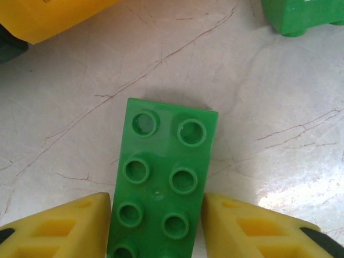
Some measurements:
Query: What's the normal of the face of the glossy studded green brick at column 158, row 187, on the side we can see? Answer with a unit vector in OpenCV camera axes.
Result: [-0.04, 0.09, -0.99]
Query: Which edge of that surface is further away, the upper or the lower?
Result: Lower
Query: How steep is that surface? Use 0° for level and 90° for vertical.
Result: 3 degrees
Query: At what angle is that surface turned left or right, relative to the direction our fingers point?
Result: Left by 7 degrees
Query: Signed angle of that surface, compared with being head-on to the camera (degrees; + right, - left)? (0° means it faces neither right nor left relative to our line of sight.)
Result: -6
